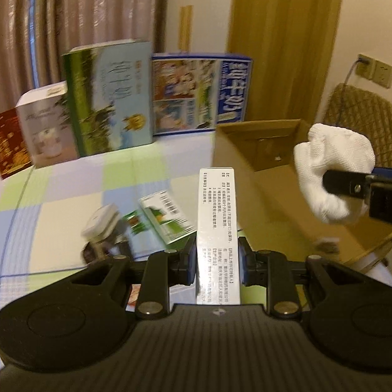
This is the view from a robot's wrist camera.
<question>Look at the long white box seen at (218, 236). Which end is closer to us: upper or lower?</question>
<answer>lower</answer>
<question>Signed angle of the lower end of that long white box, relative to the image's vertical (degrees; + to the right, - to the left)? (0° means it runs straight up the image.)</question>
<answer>1</answer>
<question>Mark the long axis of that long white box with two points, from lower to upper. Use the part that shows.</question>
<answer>(219, 305) and (217, 167)</answer>
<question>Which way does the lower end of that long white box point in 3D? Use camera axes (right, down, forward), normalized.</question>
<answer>x=-0.04, y=0.88, z=-0.47</answer>
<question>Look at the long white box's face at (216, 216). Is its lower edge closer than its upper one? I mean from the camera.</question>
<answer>yes</answer>
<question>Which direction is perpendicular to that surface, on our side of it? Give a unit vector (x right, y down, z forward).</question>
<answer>x=-0.08, y=-0.49, z=-0.87</answer>
